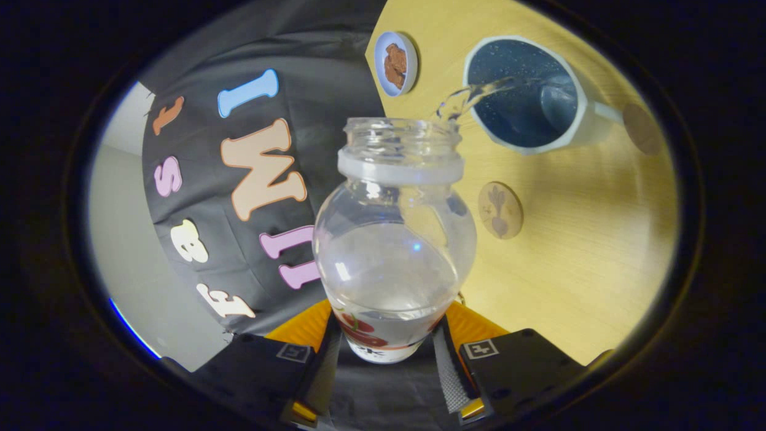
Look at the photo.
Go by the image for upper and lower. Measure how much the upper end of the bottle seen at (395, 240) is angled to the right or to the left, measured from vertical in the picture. 5 degrees right
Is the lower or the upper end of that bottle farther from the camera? lower
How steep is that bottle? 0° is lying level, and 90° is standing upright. 16 degrees
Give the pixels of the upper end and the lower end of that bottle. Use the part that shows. (404, 116) and (383, 363)
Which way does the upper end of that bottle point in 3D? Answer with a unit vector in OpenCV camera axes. (0.05, -0.98, -0.19)
